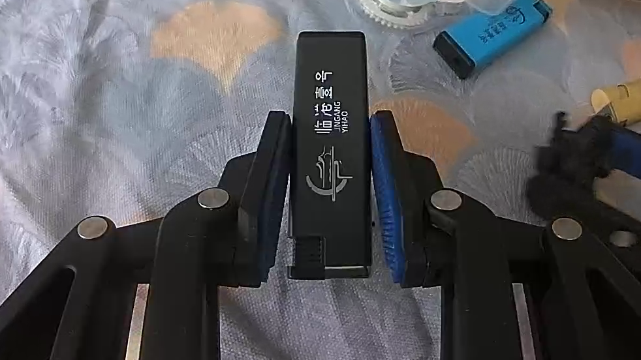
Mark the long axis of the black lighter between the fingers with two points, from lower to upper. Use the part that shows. (330, 280) and (335, 31)
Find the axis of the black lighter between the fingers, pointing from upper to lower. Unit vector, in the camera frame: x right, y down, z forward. (-0.03, 0.97, -0.25)
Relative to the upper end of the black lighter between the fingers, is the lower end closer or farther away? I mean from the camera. Closer.
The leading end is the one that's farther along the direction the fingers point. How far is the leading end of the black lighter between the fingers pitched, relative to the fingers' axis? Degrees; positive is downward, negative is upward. -37
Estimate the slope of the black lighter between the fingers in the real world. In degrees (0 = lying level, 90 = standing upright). 5°.
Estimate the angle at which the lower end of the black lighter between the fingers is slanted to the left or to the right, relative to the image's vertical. 1° to the left.
